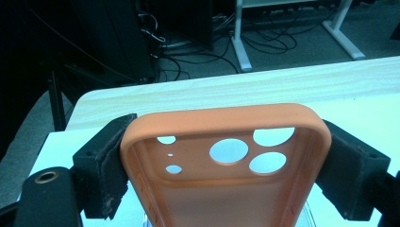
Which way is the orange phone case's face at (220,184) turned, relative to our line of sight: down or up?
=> Down
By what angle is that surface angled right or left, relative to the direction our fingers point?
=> Left by 1°
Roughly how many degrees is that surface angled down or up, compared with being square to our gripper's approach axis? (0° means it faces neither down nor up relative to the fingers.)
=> Down by 16°
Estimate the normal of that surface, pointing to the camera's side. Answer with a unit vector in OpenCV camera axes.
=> [-0.02, 0.55, -0.84]
